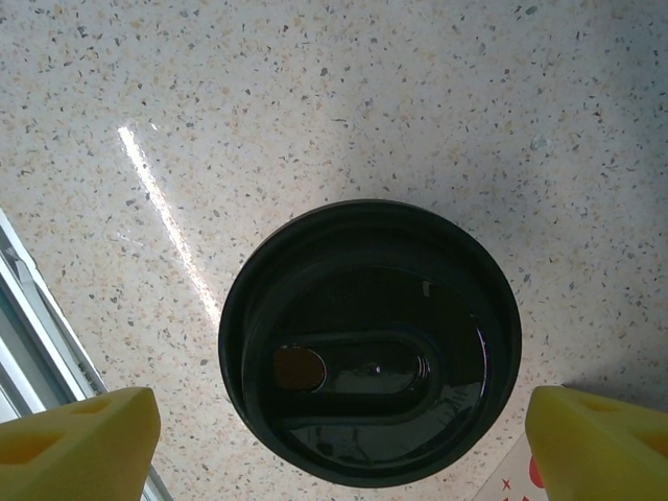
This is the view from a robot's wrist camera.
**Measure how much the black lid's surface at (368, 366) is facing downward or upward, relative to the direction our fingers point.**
13 deg up.

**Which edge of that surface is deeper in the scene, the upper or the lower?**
Lower.

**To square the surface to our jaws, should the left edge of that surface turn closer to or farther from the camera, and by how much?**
Turn it 3 deg closer to the camera.

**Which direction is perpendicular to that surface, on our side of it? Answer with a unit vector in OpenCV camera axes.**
x=-0.07, y=0.22, z=-0.97

